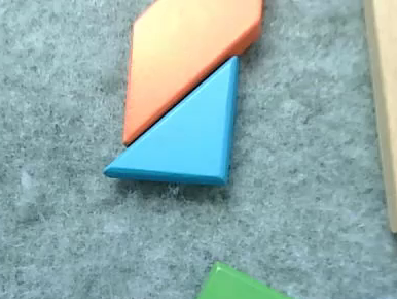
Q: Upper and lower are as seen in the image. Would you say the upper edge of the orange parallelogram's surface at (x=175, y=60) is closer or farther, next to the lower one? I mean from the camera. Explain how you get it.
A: Normal (right, down, forward): (-0.11, -0.22, -0.97)
Result: farther
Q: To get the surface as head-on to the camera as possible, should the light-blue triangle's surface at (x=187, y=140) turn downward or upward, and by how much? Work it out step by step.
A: Normal (right, down, forward): (-0.09, -0.30, -0.95)
Result: turn it downward by 19°
